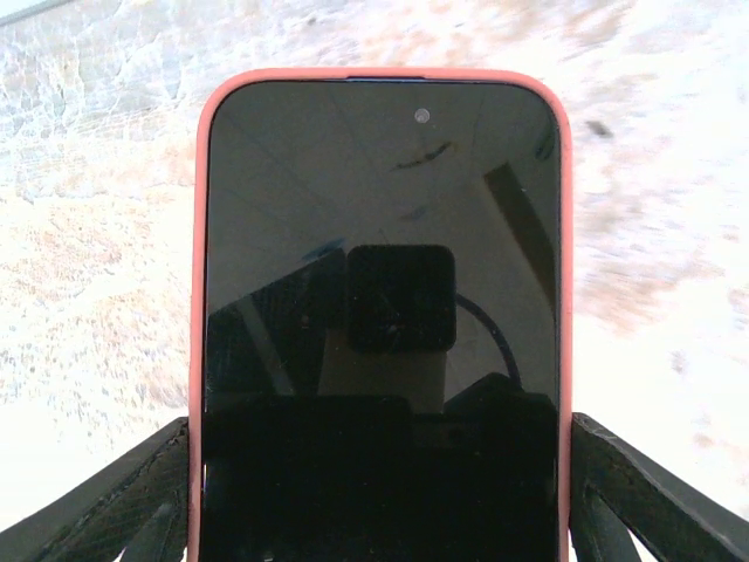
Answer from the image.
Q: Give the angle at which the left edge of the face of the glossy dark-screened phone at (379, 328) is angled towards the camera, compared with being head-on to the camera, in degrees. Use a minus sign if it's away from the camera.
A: 2
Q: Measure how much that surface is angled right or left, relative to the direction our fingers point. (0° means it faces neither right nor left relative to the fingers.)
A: 2° right
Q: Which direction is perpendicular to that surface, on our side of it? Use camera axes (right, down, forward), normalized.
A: (0.02, -0.05, -1.00)
